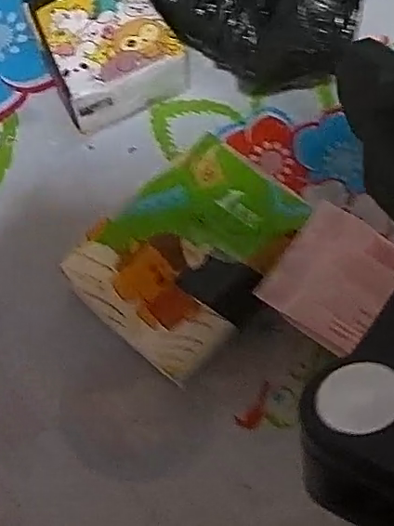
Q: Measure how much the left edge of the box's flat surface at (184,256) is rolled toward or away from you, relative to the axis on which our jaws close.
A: 4 degrees away.
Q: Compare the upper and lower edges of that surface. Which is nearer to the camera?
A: Lower.
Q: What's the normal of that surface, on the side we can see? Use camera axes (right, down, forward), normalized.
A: x=-0.04, y=-0.29, z=-0.95
